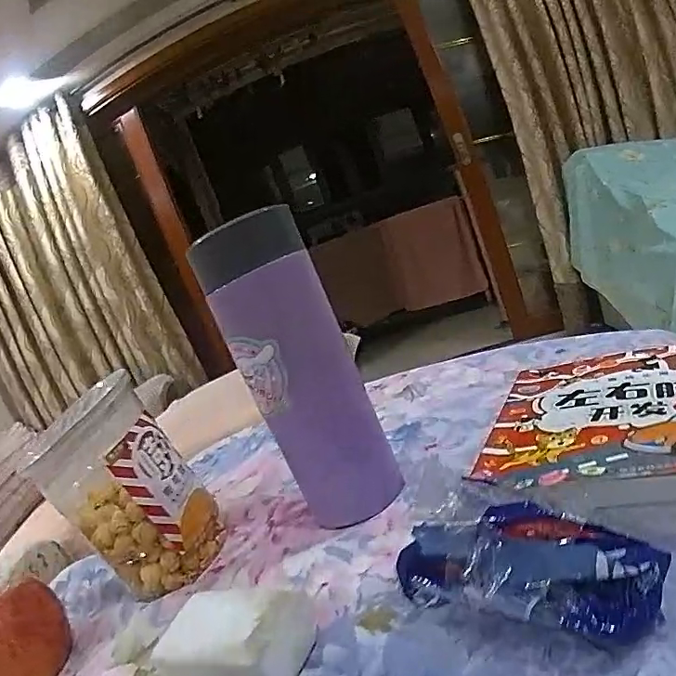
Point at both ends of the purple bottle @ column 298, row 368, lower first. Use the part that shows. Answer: column 368, row 517 and column 233, row 220
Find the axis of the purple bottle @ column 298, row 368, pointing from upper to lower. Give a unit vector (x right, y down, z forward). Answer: x=0.39, y=0.91, z=0.10
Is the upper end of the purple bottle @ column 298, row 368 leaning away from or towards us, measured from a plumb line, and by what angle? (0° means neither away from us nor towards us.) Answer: 0 degrees
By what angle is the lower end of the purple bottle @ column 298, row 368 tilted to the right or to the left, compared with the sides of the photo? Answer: 24 degrees right
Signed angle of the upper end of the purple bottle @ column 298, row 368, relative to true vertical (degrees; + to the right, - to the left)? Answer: -1
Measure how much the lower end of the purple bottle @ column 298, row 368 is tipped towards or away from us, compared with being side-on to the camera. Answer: 8 degrees away
